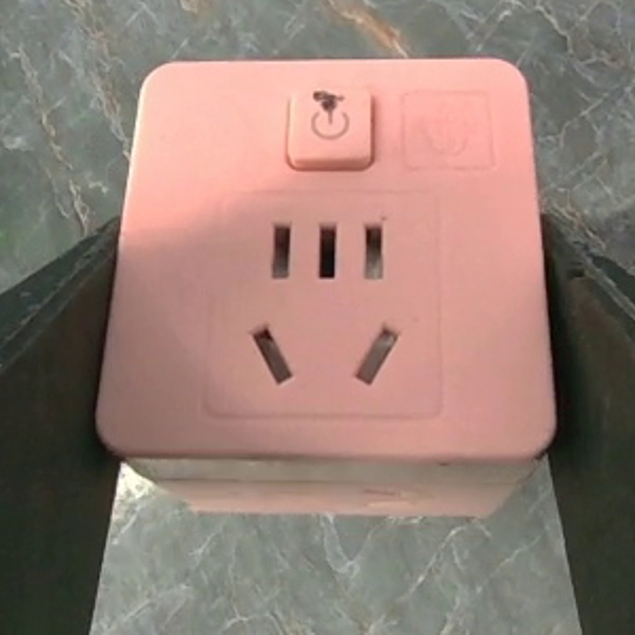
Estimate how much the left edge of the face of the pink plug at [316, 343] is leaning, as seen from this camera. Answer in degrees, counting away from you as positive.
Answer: 5
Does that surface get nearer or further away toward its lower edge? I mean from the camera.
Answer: Nearer.
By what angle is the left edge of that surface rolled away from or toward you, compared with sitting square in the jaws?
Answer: Away by 3 degrees.
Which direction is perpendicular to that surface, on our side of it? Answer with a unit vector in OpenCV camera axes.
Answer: x=-0.08, y=-0.27, z=-0.96
